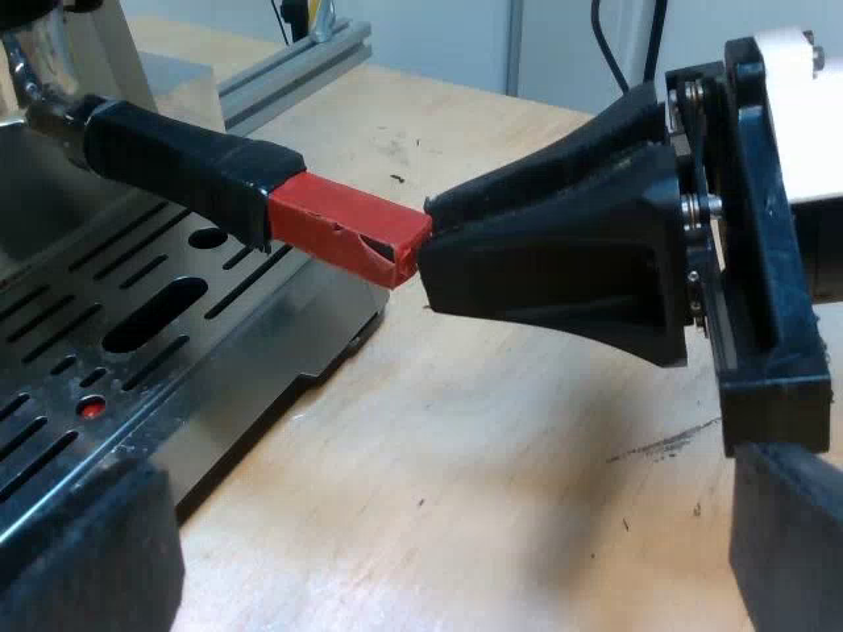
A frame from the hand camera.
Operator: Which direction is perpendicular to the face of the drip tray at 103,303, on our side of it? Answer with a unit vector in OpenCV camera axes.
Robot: x=0.00, y=-0.78, z=-0.63
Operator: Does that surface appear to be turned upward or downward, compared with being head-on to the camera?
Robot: up
